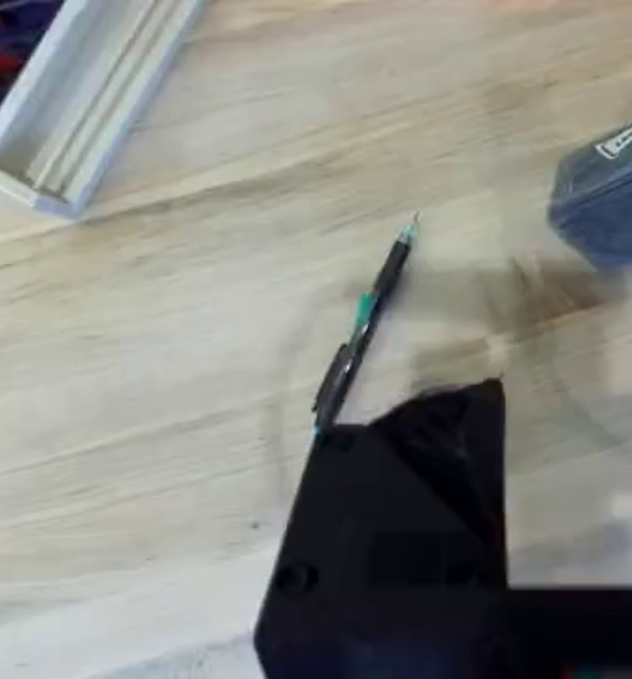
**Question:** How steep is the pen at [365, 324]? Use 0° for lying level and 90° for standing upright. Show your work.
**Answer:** Ends: lower [311, 437]; upper [417, 213]
Axis, upper to lower (right, down, forward): [-0.42, 0.91, 0.06]
Up: [-0.22, -0.01, -0.98]
Result: 1 degree

